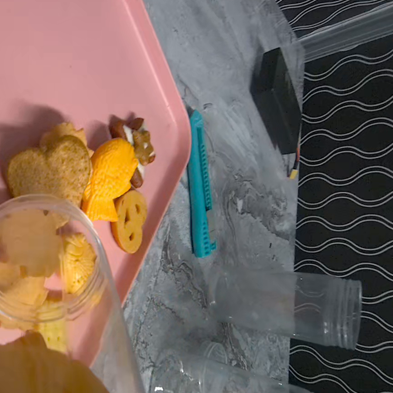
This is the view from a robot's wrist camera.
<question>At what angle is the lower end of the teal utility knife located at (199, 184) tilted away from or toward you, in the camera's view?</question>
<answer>3 deg toward.</answer>
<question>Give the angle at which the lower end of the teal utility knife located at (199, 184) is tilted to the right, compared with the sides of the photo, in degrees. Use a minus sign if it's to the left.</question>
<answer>2</answer>
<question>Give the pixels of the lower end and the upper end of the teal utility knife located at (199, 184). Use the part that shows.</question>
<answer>(202, 257) and (196, 106)</answer>
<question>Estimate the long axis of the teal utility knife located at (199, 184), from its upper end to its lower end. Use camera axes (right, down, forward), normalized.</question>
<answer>(0.07, 1.00, -0.02)</answer>
